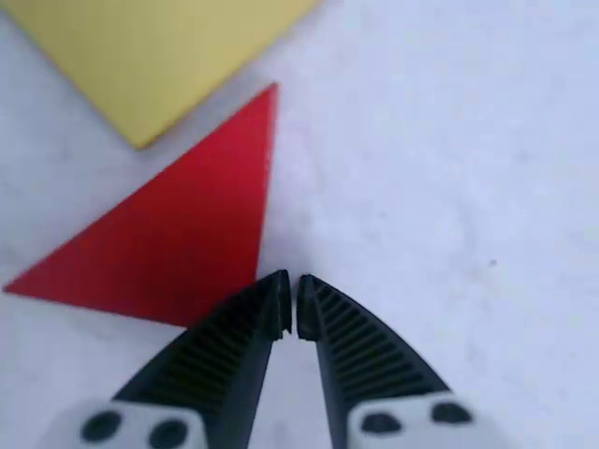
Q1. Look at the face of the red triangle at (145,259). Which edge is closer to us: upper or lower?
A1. upper

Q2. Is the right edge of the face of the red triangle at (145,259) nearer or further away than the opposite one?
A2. nearer

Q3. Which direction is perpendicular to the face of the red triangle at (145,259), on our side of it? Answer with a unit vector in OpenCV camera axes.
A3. [-0.08, 0.34, -0.94]

